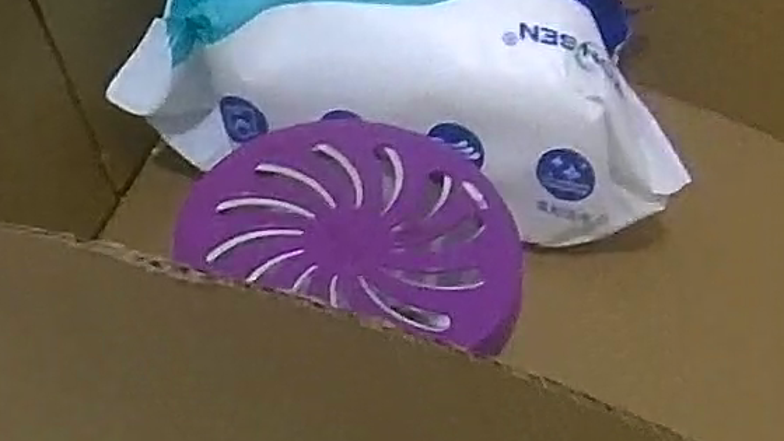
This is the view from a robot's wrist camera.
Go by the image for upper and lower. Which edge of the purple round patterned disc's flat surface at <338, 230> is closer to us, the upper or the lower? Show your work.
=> Normal (right, down, forward): (-0.05, -0.69, -0.73)
Result: The lower edge.
